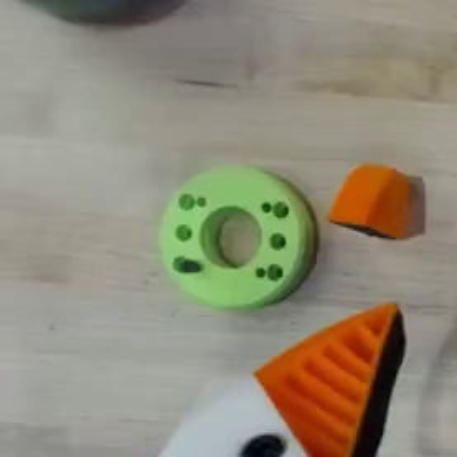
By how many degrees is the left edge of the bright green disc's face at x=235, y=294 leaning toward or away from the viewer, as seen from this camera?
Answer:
Away from the viewer by 27 degrees
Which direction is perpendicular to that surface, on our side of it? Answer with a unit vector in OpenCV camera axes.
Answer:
x=-0.45, y=-0.09, z=-0.89
